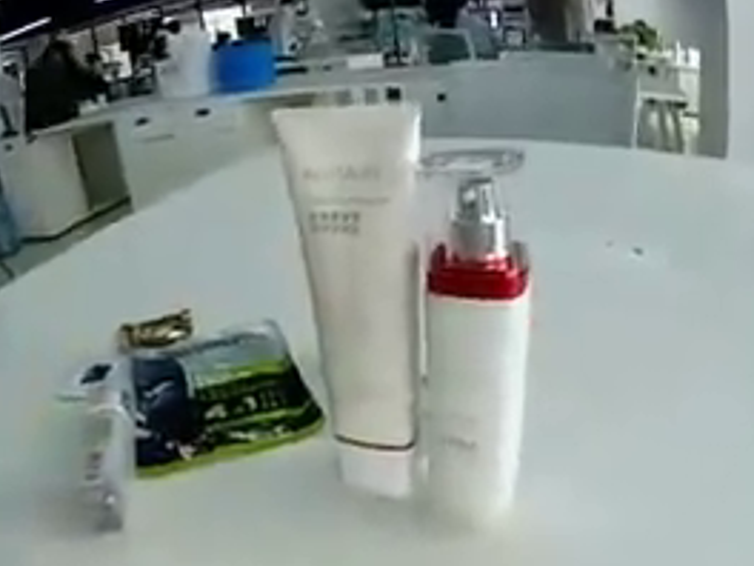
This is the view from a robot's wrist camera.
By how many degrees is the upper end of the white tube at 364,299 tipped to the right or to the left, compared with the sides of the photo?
6 deg left

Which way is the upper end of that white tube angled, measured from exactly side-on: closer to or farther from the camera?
closer

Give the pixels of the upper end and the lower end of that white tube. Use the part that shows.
341,102 and 382,497

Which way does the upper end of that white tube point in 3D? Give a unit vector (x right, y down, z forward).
[-0.09, -0.94, -0.34]

